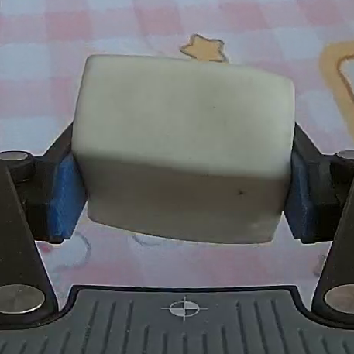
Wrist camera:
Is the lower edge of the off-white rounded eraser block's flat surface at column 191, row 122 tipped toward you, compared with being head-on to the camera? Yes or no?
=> yes
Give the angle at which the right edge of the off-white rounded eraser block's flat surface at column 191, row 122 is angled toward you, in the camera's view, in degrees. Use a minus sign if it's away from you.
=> 1
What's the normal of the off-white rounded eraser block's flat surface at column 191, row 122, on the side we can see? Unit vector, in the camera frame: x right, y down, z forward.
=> [-0.04, -0.36, -0.93]
